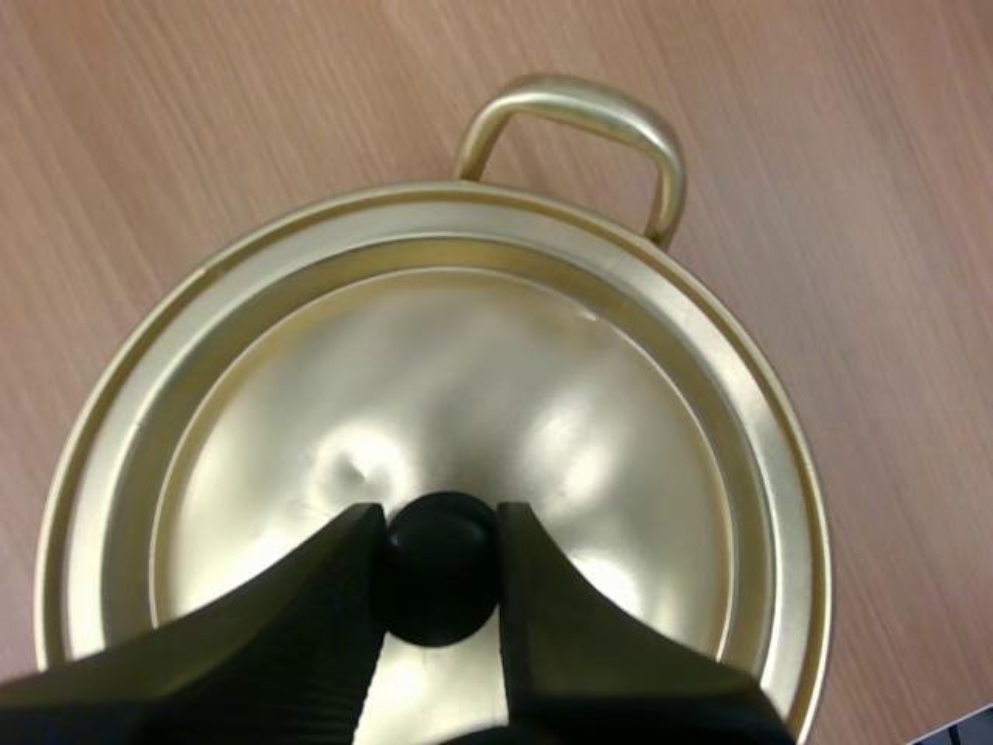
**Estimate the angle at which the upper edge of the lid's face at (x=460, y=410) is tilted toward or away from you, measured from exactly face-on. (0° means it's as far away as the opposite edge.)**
3° toward.

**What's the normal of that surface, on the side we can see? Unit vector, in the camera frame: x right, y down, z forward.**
x=0.01, y=0.00, z=-1.00

